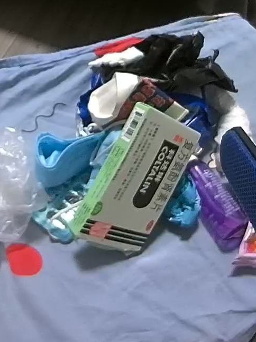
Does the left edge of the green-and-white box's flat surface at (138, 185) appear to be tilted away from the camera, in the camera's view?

No

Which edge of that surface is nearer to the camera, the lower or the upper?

Upper

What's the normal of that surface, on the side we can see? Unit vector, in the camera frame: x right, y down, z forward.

x=0.47, y=0.37, z=-0.80

